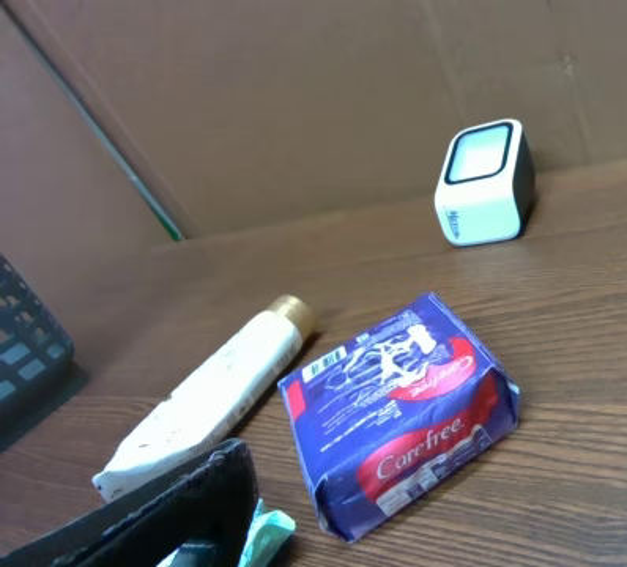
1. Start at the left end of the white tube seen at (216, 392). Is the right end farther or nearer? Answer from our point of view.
Farther
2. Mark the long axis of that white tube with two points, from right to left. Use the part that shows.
(307, 307) and (103, 498)
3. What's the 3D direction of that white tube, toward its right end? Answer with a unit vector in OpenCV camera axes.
x=0.61, y=-0.57, z=0.55
